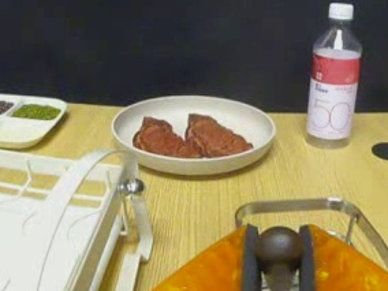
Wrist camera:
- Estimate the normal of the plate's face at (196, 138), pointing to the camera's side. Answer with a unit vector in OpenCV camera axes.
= (-0.03, -0.88, -0.47)
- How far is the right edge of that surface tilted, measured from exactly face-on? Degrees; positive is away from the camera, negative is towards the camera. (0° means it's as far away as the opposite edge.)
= -3
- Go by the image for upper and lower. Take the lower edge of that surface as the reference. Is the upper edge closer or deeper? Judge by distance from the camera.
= Deeper.
